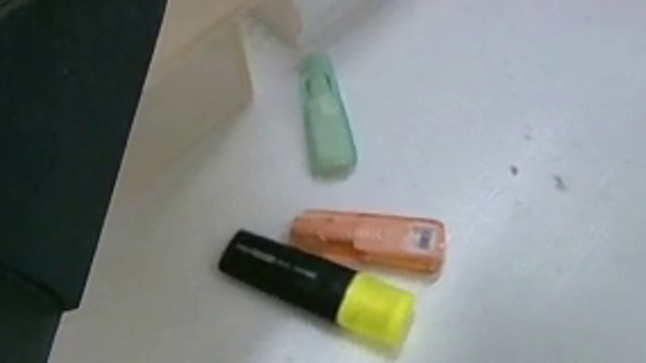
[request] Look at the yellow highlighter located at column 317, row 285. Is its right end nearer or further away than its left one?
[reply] Nearer
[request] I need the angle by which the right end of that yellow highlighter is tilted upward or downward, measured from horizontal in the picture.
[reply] 24° downward
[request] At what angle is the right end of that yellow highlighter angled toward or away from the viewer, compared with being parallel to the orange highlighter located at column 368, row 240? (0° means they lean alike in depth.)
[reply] 2° toward the viewer
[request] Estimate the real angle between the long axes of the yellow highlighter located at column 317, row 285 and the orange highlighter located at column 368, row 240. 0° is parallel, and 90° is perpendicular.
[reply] 12°
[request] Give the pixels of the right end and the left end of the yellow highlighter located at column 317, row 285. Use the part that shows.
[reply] column 409, row 325 and column 226, row 246
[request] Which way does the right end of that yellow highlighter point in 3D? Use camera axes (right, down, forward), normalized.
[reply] (0.88, 0.35, -0.34)
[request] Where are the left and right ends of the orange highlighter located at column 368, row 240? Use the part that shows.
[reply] column 291, row 228 and column 444, row 251
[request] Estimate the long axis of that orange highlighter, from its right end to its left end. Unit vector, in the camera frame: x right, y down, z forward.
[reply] (-0.95, -0.15, 0.28)
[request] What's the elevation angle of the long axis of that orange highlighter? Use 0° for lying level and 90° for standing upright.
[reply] 4°
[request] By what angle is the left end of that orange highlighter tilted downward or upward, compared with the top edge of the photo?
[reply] 9° upward
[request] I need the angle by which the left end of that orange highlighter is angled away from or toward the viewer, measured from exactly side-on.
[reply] 13° away from the viewer
